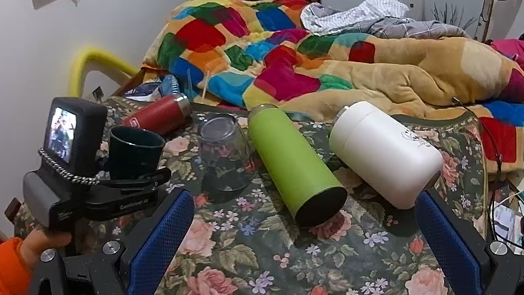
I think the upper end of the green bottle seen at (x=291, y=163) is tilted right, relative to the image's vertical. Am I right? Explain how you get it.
Ends: upper (x=257, y=106); lower (x=327, y=220)
Result: No.

